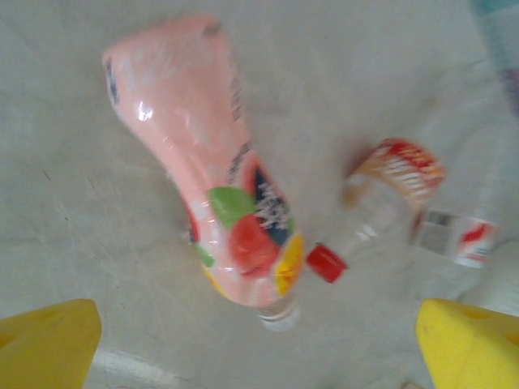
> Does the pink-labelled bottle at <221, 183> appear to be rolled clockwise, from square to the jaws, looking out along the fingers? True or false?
false
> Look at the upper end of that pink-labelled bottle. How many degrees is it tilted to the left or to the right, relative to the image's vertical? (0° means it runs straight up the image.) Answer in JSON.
{"direction": "left", "degrees": 26}
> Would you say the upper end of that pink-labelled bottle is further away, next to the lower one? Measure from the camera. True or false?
false
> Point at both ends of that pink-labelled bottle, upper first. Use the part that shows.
<148, 29> and <290, 326>
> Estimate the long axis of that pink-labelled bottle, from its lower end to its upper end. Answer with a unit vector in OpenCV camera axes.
[-0.37, -0.85, -0.39]
